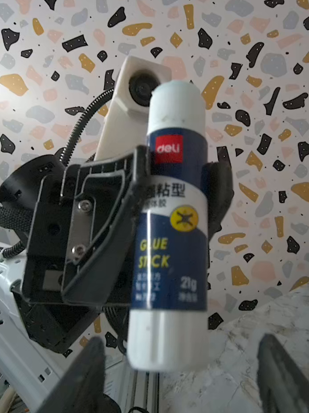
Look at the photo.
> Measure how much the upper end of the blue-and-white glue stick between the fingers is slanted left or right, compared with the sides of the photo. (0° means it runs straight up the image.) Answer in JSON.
{"direction": "right", "degrees": 2}
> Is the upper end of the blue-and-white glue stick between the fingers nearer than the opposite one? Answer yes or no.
no
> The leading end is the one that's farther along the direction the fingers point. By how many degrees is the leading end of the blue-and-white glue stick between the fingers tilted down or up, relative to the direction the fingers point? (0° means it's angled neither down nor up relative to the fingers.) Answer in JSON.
{"direction": "up", "degrees": 45}
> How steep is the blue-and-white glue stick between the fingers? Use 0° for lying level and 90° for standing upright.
52 degrees
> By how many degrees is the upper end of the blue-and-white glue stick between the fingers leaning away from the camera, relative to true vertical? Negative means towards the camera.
28
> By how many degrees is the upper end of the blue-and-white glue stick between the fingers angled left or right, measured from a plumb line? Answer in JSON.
{"direction": "right", "degrees": 31}
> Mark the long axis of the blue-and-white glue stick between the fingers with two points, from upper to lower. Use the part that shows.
(179, 81) and (168, 371)
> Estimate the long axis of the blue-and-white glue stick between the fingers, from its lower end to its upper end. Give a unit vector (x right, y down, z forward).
x=0.06, y=-0.97, z=0.23
